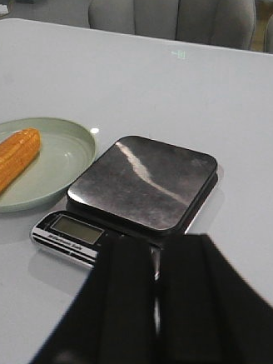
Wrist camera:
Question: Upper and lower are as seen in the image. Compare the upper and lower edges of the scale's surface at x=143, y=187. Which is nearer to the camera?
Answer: the lower edge

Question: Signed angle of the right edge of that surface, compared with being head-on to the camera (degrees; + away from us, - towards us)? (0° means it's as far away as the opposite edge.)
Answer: -4

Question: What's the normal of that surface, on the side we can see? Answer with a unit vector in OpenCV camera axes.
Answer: (-0.06, -0.77, -0.63)

